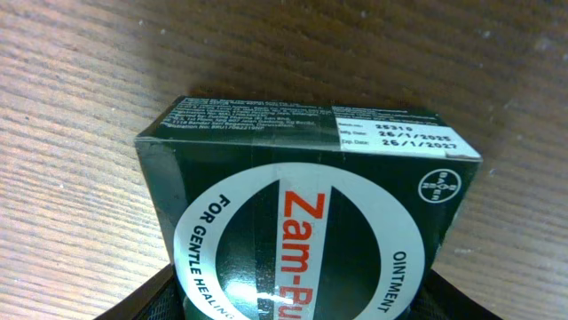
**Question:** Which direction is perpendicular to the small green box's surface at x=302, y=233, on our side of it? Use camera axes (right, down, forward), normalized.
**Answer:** [-0.05, 0.44, -0.90]

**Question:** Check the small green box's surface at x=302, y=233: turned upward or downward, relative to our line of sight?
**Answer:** down

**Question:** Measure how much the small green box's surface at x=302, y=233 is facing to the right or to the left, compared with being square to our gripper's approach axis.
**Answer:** left by 2 degrees

